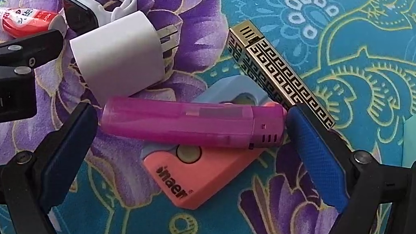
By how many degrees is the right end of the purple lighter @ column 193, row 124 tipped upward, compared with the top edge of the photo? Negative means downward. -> -6
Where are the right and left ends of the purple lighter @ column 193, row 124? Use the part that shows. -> column 285, row 129 and column 101, row 111
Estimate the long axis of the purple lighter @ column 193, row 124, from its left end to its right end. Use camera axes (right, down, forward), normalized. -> (0.99, 0.09, -0.07)
